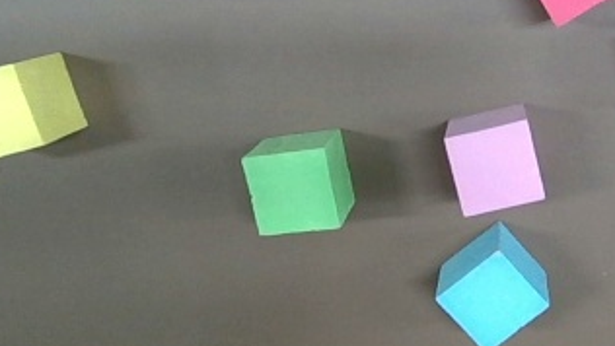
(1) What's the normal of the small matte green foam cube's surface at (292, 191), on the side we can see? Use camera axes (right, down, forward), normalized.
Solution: x=-0.25, y=0.30, z=-0.92
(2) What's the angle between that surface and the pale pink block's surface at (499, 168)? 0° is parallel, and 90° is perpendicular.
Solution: 1 deg
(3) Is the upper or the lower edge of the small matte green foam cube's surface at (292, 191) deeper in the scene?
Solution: the lower edge
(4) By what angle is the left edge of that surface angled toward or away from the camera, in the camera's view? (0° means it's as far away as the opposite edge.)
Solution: away from the camera by 16 deg
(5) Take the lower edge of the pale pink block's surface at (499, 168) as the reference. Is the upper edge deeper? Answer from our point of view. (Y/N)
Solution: N
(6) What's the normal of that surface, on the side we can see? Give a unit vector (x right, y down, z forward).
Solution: x=-0.24, y=0.28, z=-0.93
